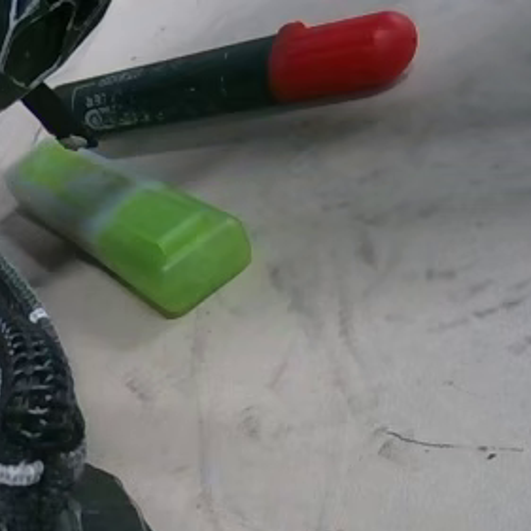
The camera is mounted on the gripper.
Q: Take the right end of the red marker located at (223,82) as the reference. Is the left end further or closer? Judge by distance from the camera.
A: further
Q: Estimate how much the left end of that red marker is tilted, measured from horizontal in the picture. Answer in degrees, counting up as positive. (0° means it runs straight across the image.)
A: -12
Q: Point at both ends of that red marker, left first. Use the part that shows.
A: (58,116) and (417,42)
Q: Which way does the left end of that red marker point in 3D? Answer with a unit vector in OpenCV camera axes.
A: x=-0.85, y=-0.05, z=0.52
